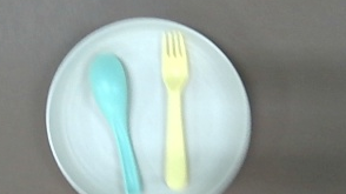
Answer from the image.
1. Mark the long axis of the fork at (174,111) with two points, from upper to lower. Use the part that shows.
(173,32) and (176,189)
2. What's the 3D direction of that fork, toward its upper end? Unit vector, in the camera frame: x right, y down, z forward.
x=-0.02, y=-0.99, z=-0.10
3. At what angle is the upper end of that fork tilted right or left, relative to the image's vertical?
1 deg left
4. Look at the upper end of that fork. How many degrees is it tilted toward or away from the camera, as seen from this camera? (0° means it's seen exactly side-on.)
8 deg toward the camera
